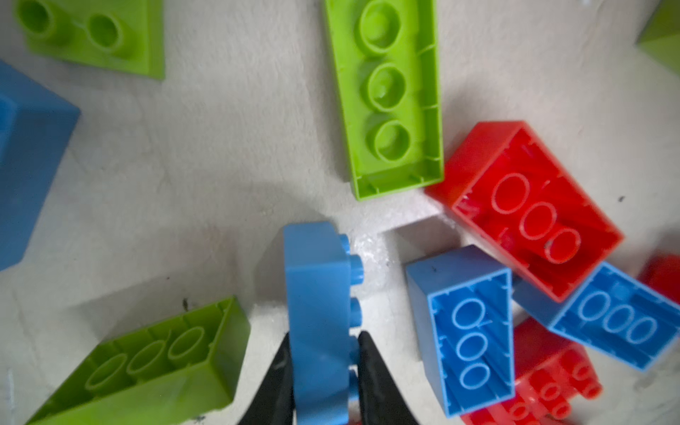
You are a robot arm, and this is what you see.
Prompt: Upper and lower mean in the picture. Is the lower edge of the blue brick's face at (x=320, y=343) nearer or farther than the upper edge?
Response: farther

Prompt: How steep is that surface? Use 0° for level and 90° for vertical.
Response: 2°

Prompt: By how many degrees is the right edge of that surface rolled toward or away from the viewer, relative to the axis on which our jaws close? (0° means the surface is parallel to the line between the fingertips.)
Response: 5° away from the viewer

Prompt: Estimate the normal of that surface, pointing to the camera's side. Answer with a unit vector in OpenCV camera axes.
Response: [0.15, 0.30, -0.94]

